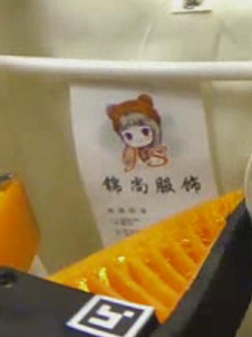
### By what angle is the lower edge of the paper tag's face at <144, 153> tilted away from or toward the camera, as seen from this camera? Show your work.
Normal (right, down, forward): (-0.15, 0.30, -0.94)
Result: 16° away from the camera

